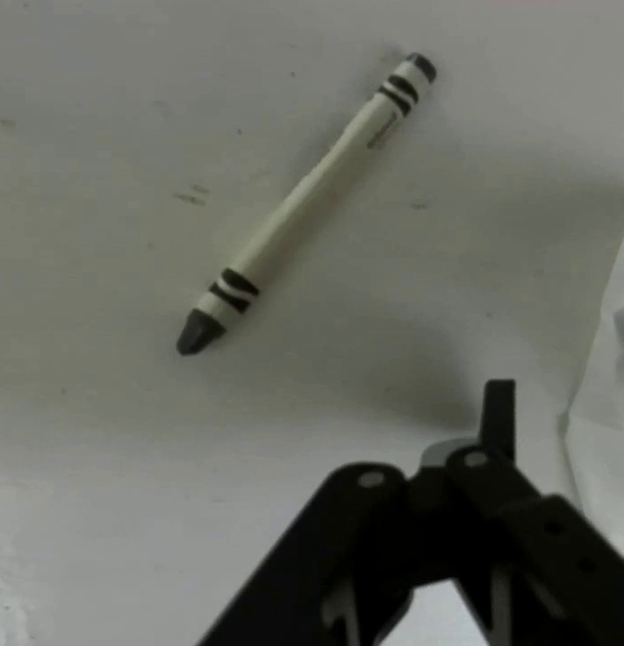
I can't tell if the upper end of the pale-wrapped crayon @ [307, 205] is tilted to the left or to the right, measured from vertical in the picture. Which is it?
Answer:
right
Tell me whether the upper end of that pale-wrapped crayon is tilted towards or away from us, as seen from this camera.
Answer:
away
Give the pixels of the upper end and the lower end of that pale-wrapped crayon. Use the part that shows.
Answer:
[428, 58] and [183, 356]
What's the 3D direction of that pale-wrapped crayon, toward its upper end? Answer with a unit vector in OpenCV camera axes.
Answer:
[0.59, -0.80, 0.10]
